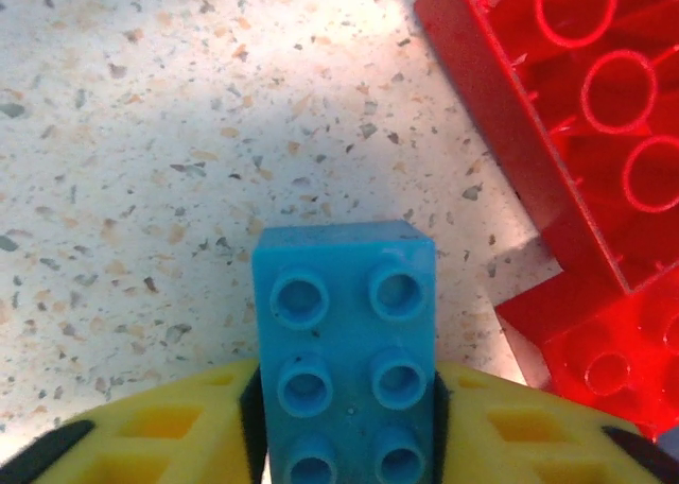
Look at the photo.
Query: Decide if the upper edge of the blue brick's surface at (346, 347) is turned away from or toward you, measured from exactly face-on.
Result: toward
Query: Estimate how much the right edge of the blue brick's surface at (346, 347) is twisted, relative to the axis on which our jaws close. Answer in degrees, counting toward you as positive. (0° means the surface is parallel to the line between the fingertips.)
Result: -5
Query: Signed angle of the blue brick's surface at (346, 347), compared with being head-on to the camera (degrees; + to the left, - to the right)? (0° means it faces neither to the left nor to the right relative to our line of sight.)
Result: -6
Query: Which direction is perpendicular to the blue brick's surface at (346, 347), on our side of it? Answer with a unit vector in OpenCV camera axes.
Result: [0.07, 0.26, -0.96]
